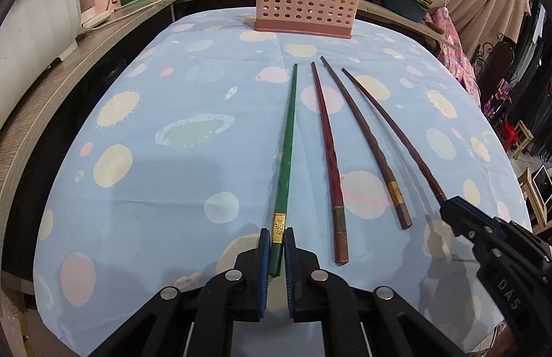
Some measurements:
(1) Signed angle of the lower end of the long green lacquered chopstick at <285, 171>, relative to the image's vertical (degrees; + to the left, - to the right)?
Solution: 6
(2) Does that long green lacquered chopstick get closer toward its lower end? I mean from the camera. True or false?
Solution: true
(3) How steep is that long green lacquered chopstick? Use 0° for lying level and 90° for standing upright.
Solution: 1 degree
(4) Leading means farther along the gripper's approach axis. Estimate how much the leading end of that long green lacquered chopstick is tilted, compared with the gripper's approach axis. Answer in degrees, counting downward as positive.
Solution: -43
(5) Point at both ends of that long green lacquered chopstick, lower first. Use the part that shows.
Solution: <273, 277> and <295, 65>
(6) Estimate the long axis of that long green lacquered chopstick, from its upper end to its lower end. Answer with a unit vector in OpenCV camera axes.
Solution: [-0.11, 0.85, -0.52]
